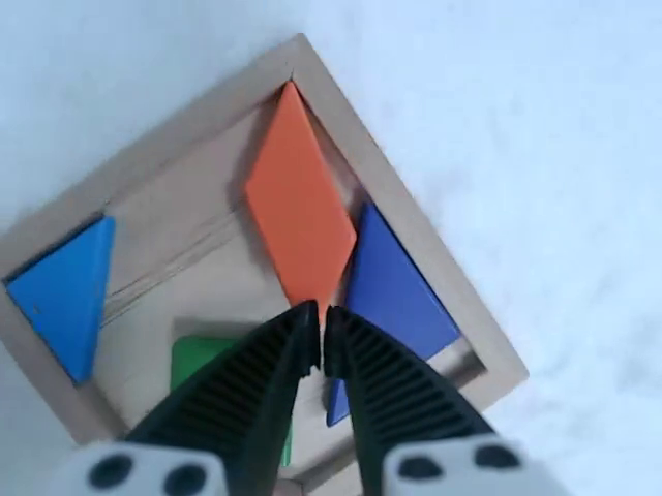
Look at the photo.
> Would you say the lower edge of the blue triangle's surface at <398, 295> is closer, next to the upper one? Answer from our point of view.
Nope.
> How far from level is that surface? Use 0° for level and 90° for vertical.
4°.
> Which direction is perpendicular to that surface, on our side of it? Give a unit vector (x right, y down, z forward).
x=-0.07, y=0.12, z=-0.99
